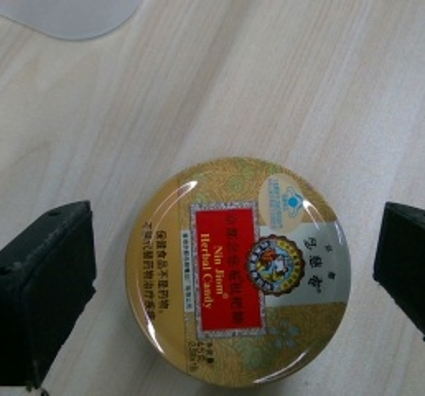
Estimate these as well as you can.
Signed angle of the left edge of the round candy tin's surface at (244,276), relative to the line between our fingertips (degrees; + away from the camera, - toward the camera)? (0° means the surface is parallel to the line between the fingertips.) -1
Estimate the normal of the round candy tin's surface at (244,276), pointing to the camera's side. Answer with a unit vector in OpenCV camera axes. (0.03, -0.17, -0.99)
